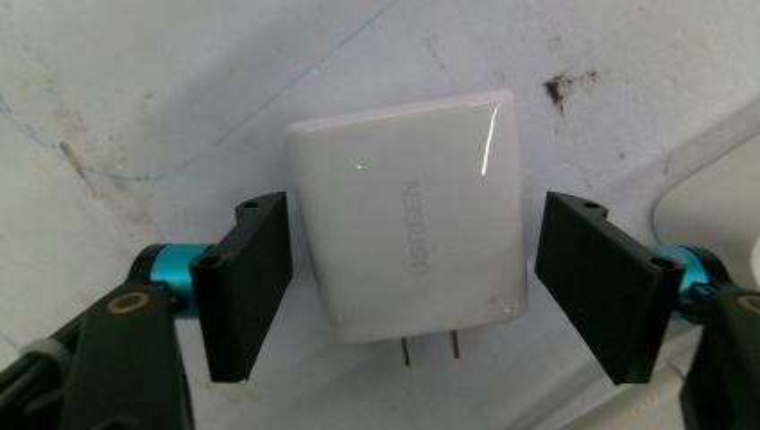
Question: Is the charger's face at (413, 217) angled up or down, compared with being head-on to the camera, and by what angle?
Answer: 14 deg down

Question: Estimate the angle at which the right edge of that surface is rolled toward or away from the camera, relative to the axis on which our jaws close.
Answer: 1 deg away from the camera

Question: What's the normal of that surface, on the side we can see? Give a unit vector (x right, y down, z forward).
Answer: (0.01, 0.23, -0.97)

